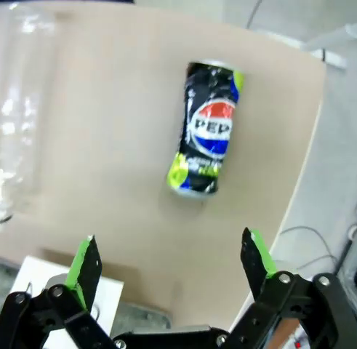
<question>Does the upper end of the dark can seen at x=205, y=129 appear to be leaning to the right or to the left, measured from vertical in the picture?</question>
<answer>to the right</answer>
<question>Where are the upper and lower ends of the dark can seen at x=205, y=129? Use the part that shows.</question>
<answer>x=219, y=61 and x=190, y=196</answer>
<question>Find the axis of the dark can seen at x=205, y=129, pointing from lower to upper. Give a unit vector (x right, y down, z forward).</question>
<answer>[0.21, -0.96, -0.18]</answer>
